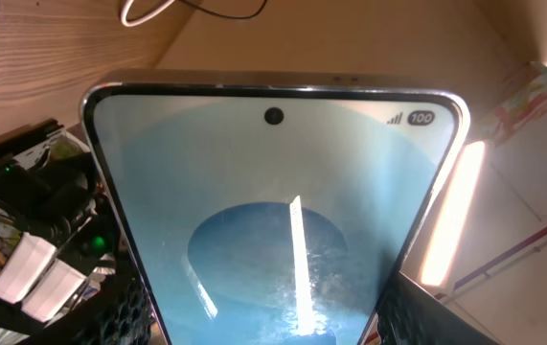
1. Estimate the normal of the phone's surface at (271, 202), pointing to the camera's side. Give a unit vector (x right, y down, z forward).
(0.02, 0.55, -0.84)
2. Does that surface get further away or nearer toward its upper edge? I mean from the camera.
Nearer
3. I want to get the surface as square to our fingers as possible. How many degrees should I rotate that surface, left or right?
0 degrees
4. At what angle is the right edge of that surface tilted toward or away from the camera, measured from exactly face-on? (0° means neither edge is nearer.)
Away by 1 degree
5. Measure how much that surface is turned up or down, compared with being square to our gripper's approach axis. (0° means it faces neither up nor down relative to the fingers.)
Down by 7 degrees
